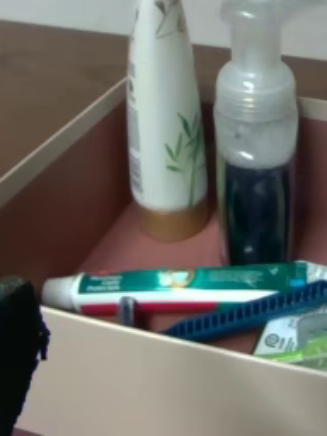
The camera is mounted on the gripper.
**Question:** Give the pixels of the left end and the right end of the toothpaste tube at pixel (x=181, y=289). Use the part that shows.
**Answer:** (x=41, y=299) and (x=308, y=278)

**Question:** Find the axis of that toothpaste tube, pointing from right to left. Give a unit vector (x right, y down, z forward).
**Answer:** x=-0.96, y=0.07, z=0.28

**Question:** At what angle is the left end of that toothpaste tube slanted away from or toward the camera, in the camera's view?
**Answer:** 16° away from the camera

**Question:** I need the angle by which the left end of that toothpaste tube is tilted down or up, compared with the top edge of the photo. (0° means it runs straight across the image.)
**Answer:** 4° down

